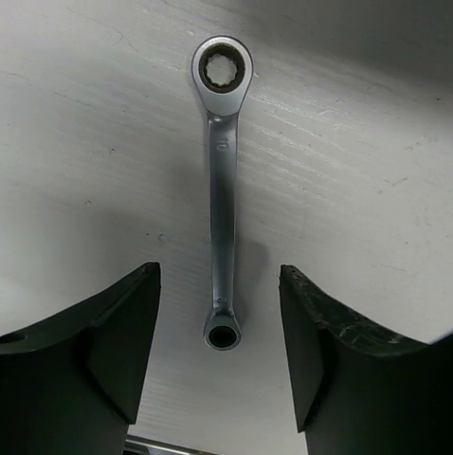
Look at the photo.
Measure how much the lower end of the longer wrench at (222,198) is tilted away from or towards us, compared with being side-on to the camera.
23° away.
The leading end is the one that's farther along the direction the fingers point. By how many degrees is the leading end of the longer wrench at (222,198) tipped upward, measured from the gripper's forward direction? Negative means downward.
63
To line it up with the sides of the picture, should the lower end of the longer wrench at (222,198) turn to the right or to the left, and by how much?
0°.
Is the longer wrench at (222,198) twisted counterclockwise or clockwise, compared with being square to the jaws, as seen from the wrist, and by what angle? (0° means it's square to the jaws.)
1° CW.
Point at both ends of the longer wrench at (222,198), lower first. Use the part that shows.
(222,350) and (223,36)
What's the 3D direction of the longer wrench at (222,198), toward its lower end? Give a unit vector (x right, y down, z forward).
(-0.01, 0.92, 0.40)
